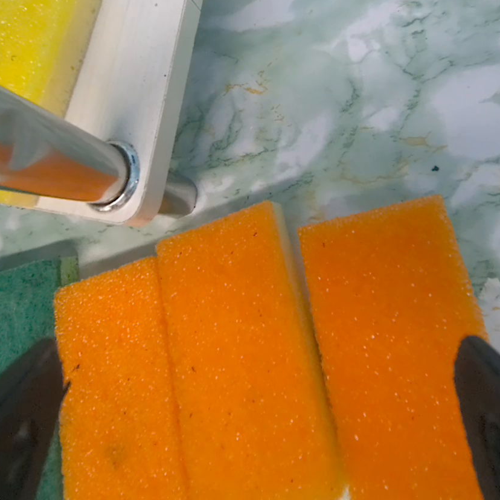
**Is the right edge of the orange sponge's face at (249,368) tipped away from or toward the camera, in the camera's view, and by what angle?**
24 degrees toward.

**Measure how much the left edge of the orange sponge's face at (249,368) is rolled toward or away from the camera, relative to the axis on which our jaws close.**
23 degrees away.

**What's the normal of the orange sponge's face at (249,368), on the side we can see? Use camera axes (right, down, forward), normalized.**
x=-0.39, y=-0.04, z=-0.92

